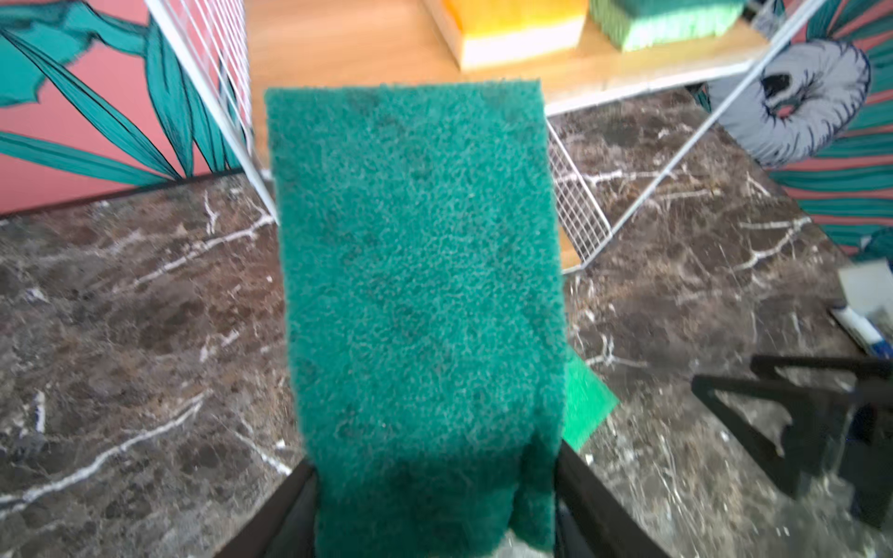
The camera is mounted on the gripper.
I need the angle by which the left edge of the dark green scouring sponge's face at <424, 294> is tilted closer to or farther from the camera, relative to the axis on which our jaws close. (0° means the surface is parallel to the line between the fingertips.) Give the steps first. Normal (right, down, forward): [0.09, 0.04, -1.00]
Line between the fingertips: [1.00, 0.00, 0.04]
Result: closer by 3°
